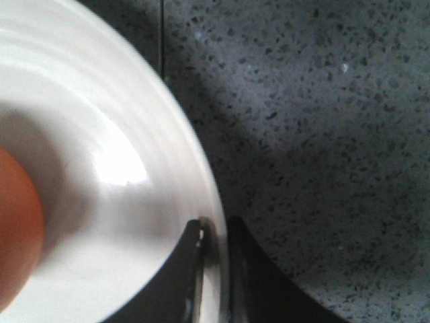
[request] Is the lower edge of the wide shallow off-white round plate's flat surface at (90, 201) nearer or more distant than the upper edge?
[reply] More distant.
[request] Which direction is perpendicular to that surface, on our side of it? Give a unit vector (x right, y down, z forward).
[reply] (-0.07, 0.21, -0.97)
